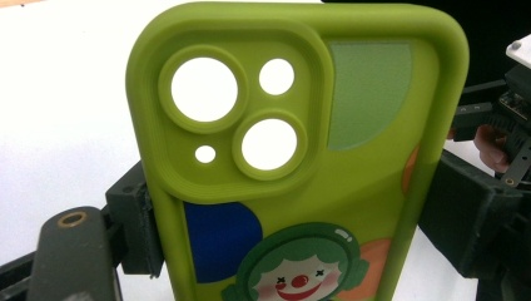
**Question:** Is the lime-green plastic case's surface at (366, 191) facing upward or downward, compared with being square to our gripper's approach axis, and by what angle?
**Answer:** 8 degrees down

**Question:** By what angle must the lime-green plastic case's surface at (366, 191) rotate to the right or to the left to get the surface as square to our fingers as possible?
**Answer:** Turn it 11 degrees left

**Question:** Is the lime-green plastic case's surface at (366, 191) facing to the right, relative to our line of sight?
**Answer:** Yep

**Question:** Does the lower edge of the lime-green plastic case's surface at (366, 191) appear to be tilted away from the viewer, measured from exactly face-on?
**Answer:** Yep

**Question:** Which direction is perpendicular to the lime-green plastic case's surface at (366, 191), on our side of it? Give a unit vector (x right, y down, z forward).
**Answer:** x=0.19, y=0.42, z=-0.89

